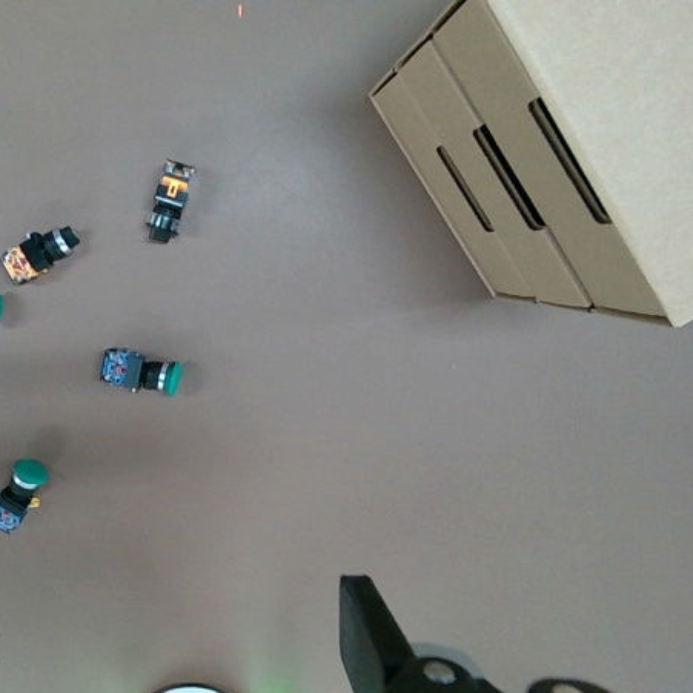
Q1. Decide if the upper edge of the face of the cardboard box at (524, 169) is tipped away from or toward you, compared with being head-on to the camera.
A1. Toward me

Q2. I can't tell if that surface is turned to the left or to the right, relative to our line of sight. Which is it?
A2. To the left

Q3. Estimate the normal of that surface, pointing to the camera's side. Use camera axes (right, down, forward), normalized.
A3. [-0.82, 0.57, -0.09]

